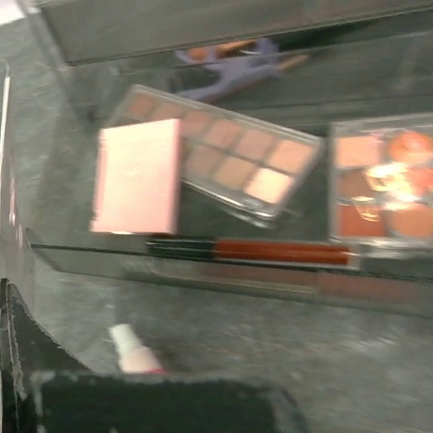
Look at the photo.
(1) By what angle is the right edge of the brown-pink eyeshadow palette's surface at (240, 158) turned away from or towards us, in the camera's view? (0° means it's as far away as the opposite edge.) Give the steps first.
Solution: Normal (right, down, forward): x=-0.10, y=-0.40, z=-0.91
Result: 5° towards us
